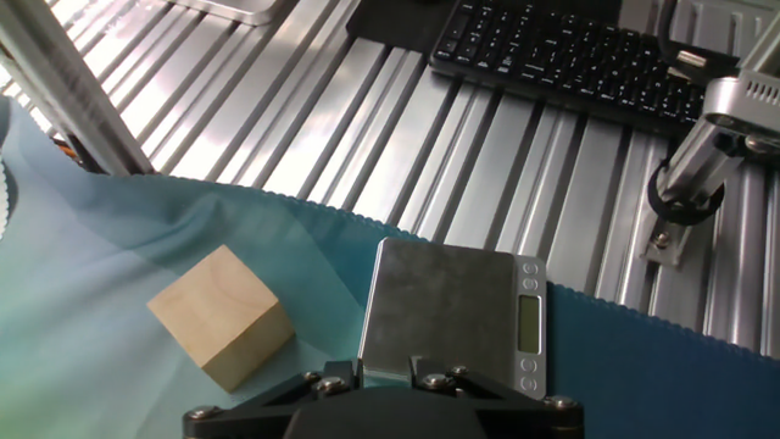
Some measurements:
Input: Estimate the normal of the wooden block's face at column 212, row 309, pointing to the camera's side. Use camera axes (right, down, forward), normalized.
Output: (-0.01, -0.52, -0.85)
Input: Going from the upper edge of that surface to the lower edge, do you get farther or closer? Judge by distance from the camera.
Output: Closer
